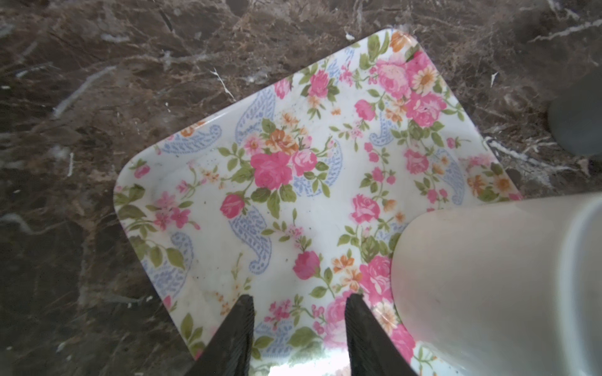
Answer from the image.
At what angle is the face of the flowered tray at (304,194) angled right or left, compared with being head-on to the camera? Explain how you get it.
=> Normal (right, down, forward): [0.18, -0.19, -0.97]
Result: 12° right
